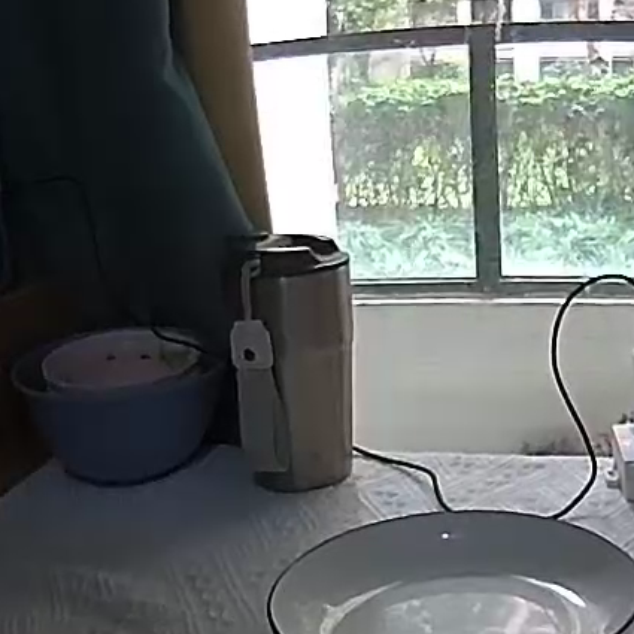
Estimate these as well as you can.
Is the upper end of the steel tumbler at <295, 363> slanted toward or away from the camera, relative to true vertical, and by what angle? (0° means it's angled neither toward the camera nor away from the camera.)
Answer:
away by 2°
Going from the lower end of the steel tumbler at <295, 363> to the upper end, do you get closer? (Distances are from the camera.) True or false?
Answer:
true
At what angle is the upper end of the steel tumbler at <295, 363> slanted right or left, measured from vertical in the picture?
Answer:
0°
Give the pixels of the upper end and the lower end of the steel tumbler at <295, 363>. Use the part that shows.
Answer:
<297, 234> and <296, 493>
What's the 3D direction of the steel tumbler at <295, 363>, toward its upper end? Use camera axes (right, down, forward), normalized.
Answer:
x=0.01, y=-0.98, z=-0.19
